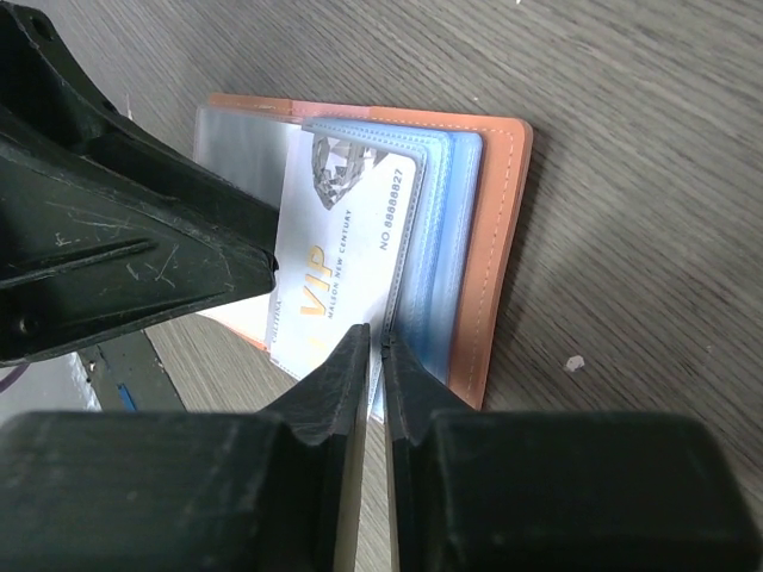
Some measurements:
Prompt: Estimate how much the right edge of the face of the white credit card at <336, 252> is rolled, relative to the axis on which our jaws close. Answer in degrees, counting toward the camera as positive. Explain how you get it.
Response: Normal (right, down, forward): x=-0.64, y=0.11, z=-0.76
Line between the fingertips: x=1.00, y=0.01, z=0.00
Result: 39

